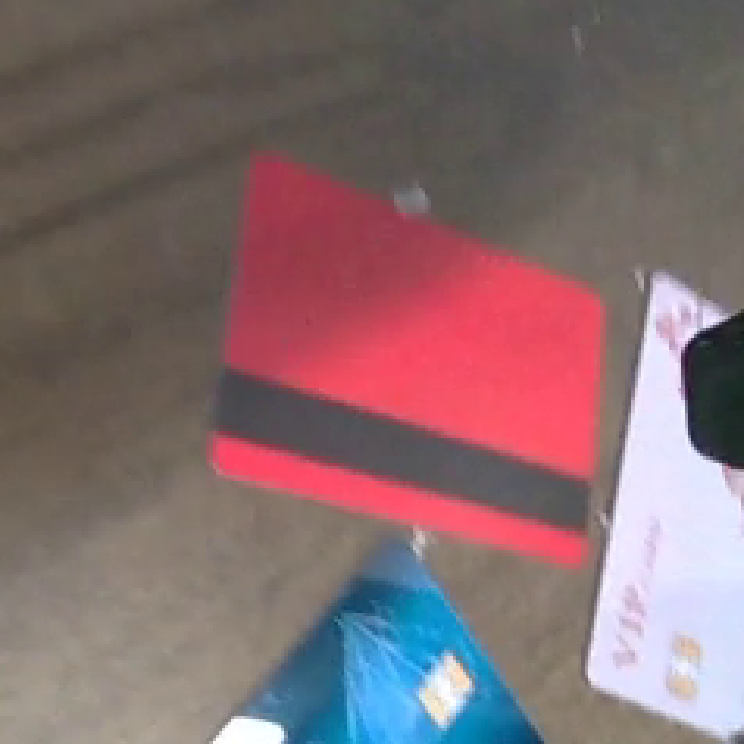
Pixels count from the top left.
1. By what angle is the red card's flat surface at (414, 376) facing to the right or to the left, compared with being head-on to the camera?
43° right
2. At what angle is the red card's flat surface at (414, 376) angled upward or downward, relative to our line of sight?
11° up
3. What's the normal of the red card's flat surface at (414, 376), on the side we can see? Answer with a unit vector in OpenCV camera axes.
[0.65, -0.15, -0.75]
